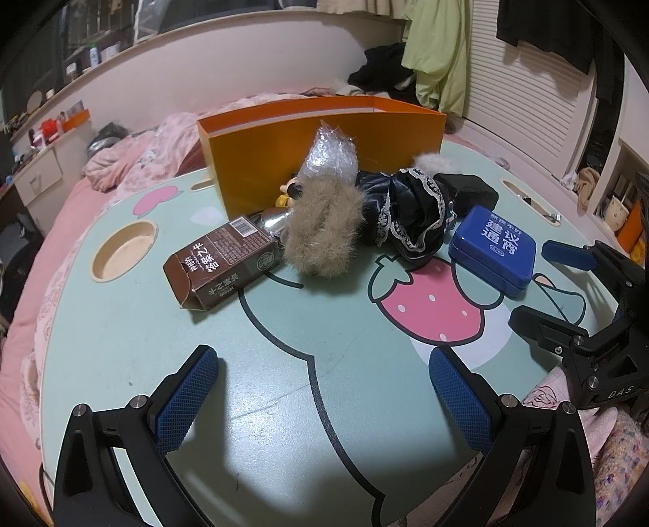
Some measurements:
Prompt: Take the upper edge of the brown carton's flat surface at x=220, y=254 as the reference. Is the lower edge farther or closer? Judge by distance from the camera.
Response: Closer.

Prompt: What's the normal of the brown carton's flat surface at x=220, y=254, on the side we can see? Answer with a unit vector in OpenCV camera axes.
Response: x=0.03, y=-0.66, z=-0.75

